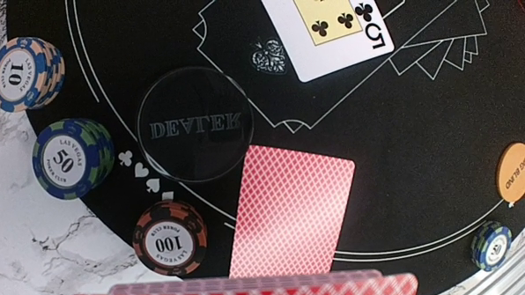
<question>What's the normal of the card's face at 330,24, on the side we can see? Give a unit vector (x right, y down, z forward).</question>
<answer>[0.12, 0.12, -0.99]</answer>
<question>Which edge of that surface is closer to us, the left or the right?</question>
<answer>left</answer>
